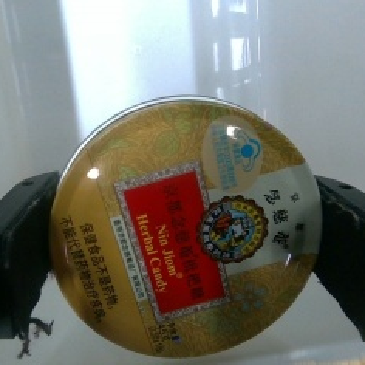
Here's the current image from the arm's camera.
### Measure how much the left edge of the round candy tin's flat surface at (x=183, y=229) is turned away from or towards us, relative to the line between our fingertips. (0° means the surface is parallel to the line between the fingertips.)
2 degrees towards

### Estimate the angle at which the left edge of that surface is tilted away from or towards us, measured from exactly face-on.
8 degrees towards

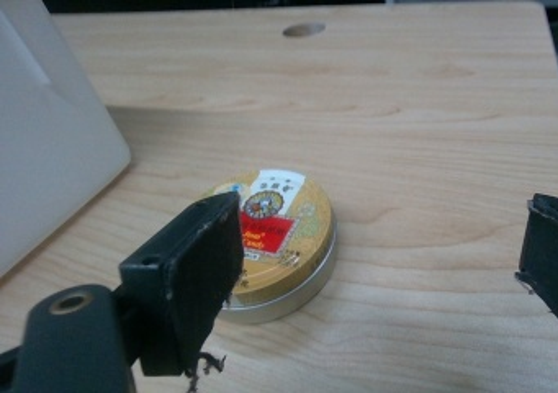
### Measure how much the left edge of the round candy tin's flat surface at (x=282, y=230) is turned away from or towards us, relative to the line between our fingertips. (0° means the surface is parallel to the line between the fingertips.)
7 degrees away

